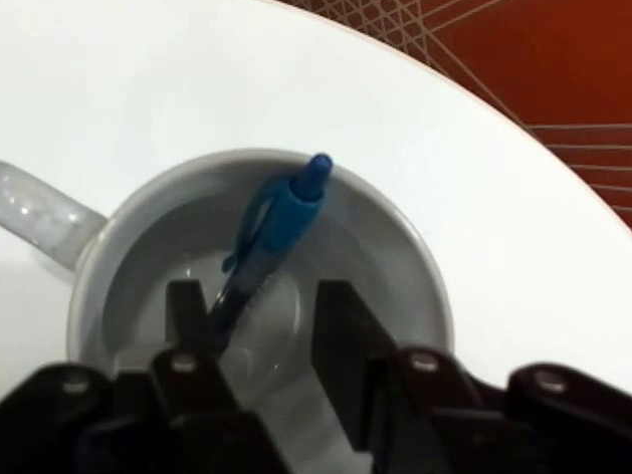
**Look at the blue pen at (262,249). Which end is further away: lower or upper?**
The lower end

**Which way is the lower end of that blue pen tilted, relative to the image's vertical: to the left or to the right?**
To the left

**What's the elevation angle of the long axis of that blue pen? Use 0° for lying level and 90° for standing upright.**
58 degrees

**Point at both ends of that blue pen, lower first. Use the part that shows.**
(206,343) and (320,151)

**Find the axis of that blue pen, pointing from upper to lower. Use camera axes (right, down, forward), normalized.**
(-0.38, 0.58, 0.72)

